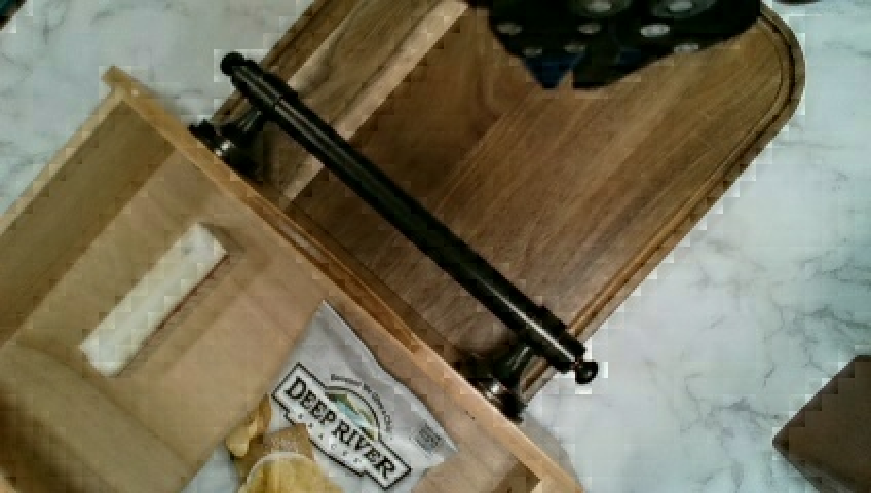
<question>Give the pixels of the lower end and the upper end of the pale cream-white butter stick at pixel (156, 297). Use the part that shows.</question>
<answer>(93, 367) and (213, 232)</answer>
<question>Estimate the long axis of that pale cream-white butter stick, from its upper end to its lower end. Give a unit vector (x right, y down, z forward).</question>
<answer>x=-0.66, y=0.75, z=0.03</answer>
